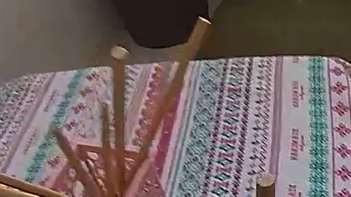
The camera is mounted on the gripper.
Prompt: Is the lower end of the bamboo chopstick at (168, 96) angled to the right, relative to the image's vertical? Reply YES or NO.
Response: NO

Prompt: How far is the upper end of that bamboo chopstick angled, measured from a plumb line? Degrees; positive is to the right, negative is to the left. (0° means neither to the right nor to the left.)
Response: 38

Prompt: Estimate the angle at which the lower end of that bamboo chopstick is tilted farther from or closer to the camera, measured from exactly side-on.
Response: farther by 22 degrees

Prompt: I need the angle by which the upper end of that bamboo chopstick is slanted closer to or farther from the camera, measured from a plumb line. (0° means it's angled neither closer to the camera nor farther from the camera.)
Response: farther by 10 degrees

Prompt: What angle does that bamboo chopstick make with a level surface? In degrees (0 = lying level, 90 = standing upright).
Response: 51 degrees

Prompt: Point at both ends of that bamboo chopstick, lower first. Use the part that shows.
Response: (133, 174) and (205, 18)

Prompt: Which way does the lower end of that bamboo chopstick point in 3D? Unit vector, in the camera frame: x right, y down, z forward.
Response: x=-0.40, y=0.84, z=0.36

